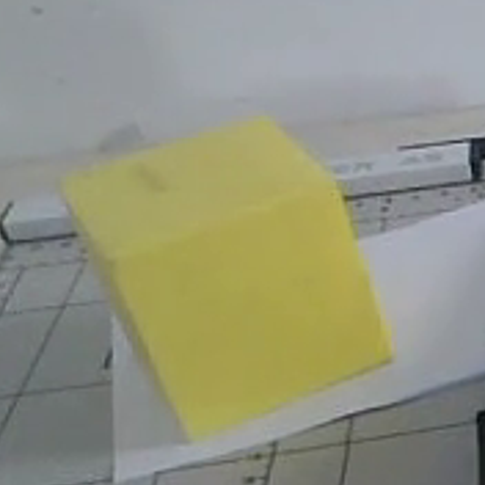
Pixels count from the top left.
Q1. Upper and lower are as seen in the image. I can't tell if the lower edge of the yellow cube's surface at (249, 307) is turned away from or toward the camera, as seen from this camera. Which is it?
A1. Away

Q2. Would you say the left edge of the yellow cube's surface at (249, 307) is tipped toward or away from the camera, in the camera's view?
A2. Toward

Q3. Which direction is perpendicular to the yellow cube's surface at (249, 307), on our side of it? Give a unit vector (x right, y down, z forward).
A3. (0.28, 0.36, -0.89)

